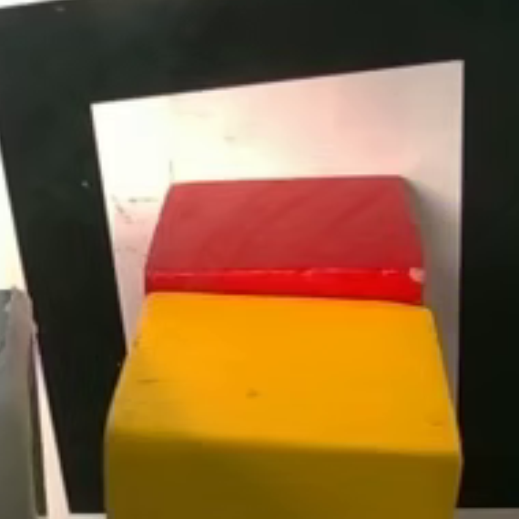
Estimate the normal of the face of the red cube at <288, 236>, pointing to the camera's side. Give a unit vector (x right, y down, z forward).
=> (-0.02, -0.90, -0.43)
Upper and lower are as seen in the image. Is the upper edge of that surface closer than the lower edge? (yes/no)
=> no
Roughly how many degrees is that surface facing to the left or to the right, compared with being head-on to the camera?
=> 1 deg left
